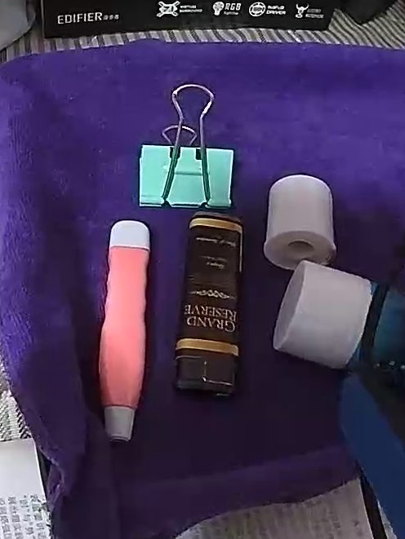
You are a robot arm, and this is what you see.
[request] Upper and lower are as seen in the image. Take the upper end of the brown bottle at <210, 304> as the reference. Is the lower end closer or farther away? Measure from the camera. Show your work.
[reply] Ends: lower <203, 396>; upper <216, 211>
Axis, upper to lower (right, down, forward): (-0.07, 0.85, -0.52)
Result: closer
